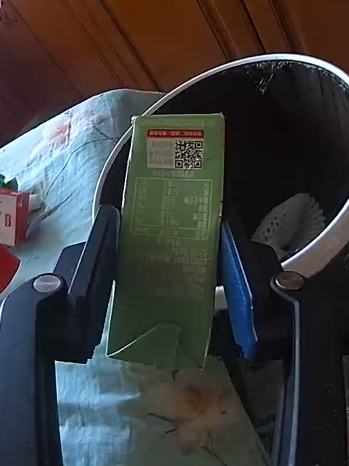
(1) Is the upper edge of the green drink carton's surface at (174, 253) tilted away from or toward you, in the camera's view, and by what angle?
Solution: 1° away from me.
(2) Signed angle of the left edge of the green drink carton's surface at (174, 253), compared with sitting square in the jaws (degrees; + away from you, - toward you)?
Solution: 9
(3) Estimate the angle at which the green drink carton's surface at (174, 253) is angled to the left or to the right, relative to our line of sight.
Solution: 7° to the left.
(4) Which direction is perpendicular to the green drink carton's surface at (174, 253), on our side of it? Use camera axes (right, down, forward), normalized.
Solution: (-0.13, -0.07, -0.99)
